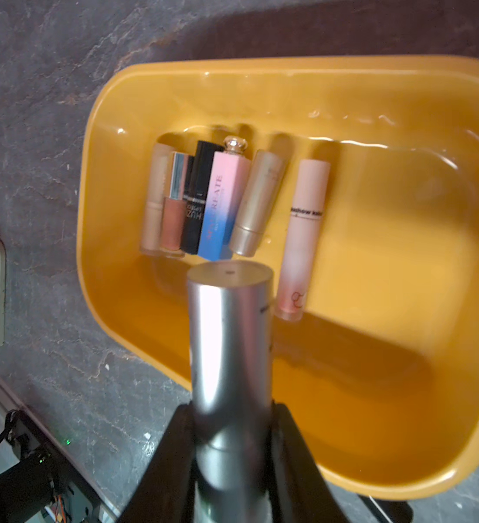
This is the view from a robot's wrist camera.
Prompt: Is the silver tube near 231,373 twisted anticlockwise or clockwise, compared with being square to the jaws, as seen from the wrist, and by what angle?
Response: 1 deg anticlockwise

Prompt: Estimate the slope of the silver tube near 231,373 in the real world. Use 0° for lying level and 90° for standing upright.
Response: 4 deg

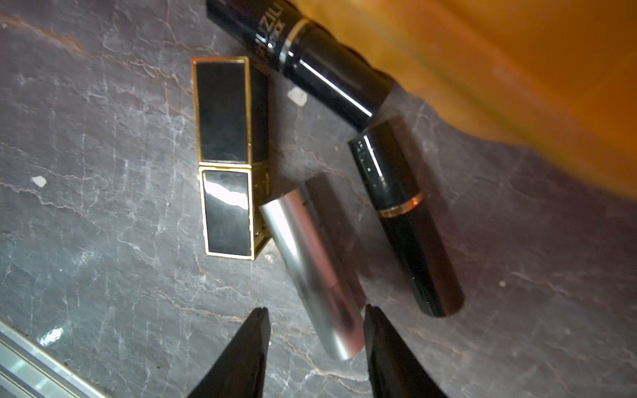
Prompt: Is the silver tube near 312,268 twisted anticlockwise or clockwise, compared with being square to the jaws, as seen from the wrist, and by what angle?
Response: 28 deg anticlockwise

